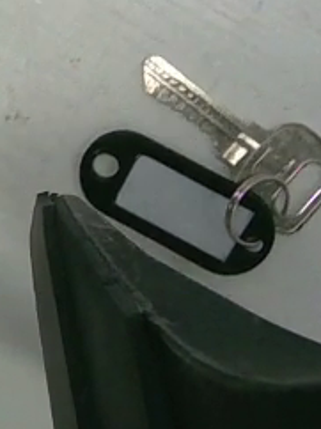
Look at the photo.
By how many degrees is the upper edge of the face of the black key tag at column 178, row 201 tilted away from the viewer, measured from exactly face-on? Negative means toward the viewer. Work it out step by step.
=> Normal (right, down, forward): [0.00, 0.22, -0.98]
Result: -12
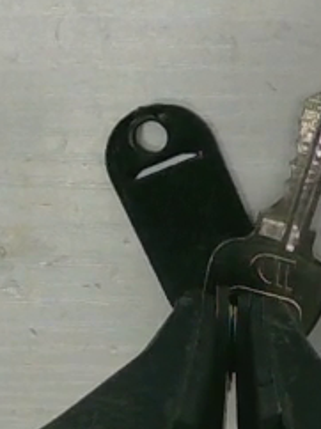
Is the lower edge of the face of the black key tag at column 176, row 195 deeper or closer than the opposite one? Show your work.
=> Normal (right, down, forward): [-0.25, 0.27, -0.93]
Result: Deeper.
